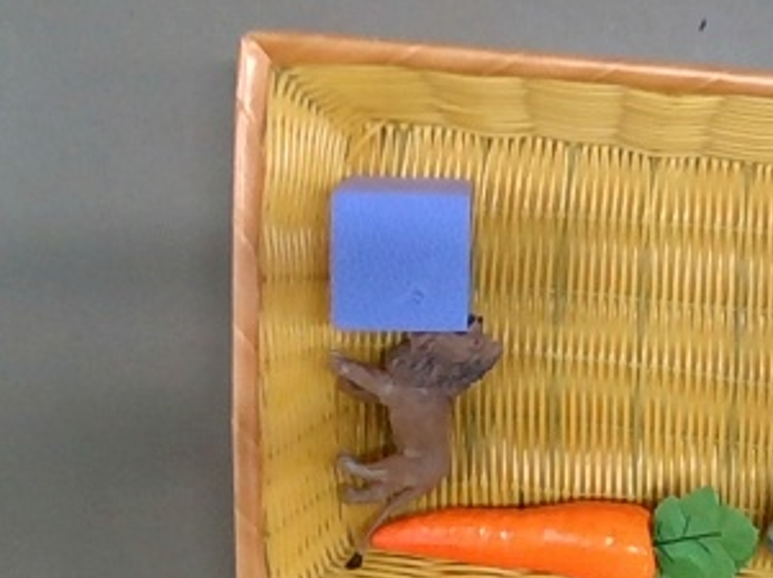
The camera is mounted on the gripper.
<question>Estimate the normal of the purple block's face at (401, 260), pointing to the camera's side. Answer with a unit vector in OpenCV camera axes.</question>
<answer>(-0.12, 0.18, -0.98)</answer>
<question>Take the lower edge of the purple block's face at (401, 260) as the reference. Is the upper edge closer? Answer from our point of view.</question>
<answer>yes</answer>
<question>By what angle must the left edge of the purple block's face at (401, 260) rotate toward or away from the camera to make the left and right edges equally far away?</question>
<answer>turn it toward the camera by 6 degrees</answer>
